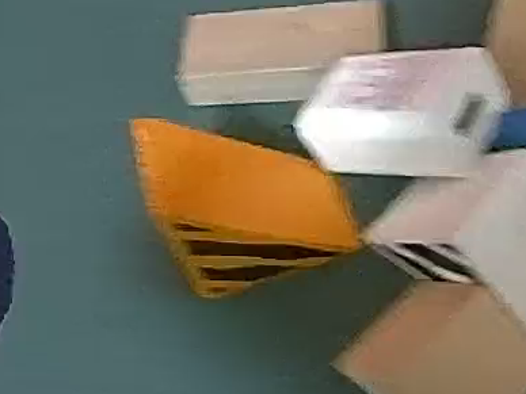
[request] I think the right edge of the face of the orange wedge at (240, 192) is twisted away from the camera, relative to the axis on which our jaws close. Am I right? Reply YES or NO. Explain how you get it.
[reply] Normal (right, down, forward): (0.54, -0.55, -0.64)
Line between the fingertips: (1.00, 0.01, -0.07)
Result: YES
